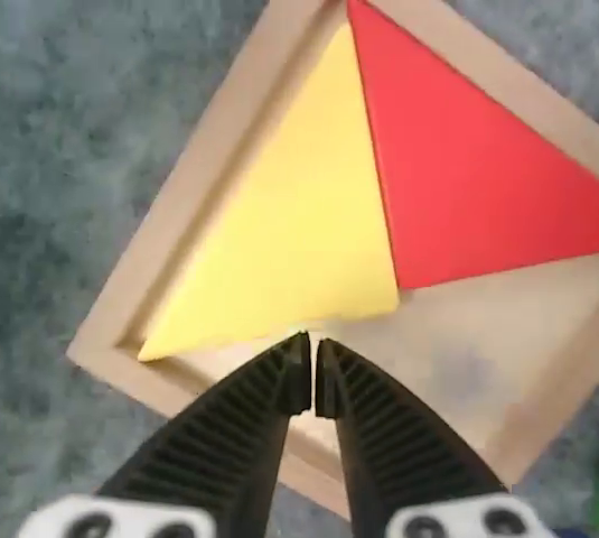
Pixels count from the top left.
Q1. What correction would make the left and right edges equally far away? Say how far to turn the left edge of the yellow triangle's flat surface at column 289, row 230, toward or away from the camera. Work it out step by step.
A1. Normal (right, down, forward): (-0.08, 0.21, -0.98)
Result: turn it toward the camera by 6 deg

